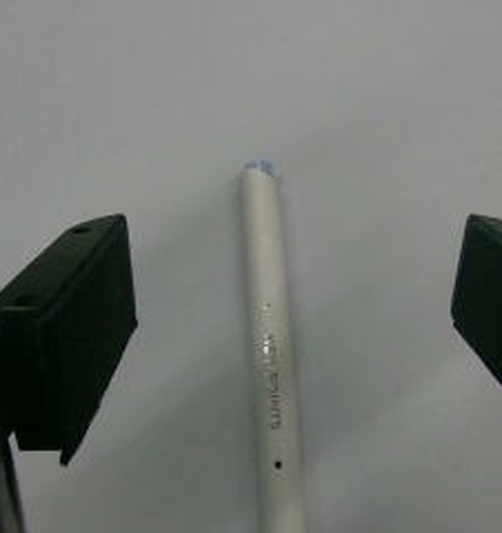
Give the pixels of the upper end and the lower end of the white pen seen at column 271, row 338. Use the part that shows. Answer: column 256, row 162 and column 288, row 532
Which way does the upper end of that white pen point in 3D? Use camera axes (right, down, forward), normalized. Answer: (-0.08, -0.96, 0.26)
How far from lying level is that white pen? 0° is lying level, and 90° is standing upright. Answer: 2 degrees.
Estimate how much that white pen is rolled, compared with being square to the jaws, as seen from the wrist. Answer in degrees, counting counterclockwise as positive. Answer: 6
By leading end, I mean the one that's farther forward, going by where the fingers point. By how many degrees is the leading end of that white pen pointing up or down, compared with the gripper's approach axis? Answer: 58 degrees up.
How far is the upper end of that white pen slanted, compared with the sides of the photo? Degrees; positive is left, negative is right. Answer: 5
